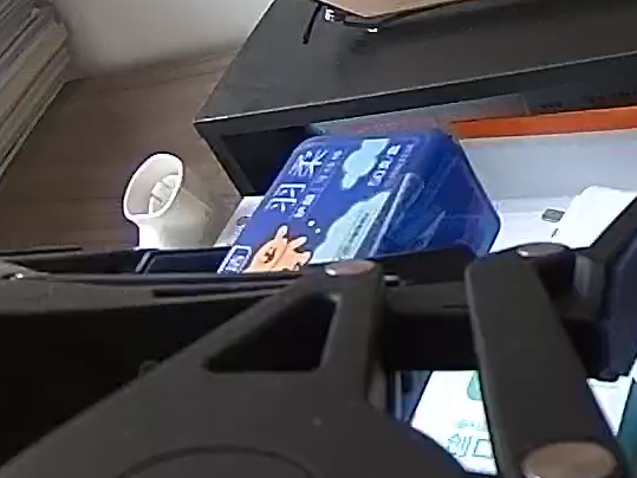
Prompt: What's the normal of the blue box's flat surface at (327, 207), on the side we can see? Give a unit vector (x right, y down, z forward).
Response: (-0.55, -0.64, -0.53)

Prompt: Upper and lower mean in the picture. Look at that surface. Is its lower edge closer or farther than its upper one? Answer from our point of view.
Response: closer

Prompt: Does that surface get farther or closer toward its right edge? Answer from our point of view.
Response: closer

